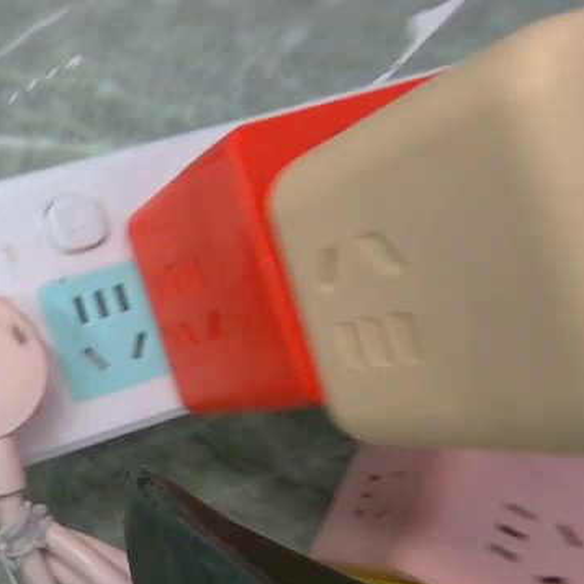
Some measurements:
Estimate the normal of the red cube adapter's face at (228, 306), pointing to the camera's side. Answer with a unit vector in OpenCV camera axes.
(-0.80, 0.25, -0.54)
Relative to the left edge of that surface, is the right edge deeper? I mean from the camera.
No
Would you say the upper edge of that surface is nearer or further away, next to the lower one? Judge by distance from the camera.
Nearer
